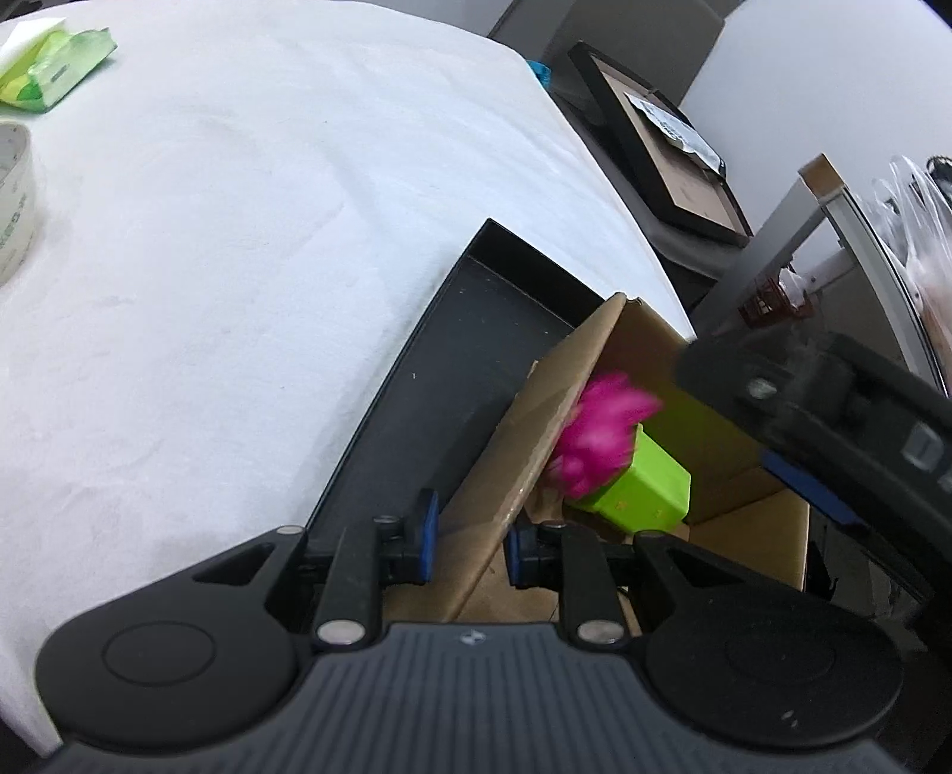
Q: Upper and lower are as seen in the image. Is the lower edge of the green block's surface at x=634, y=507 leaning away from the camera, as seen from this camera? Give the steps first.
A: Normal (right, down, forward): [-0.16, 0.25, -0.96]
Result: Yep
